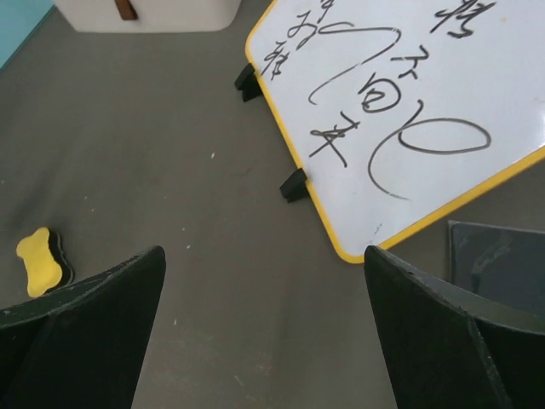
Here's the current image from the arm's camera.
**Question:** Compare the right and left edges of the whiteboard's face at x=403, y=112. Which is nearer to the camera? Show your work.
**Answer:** Normal (right, down, forward): (-0.69, -0.12, -0.71)
Result: The right edge.

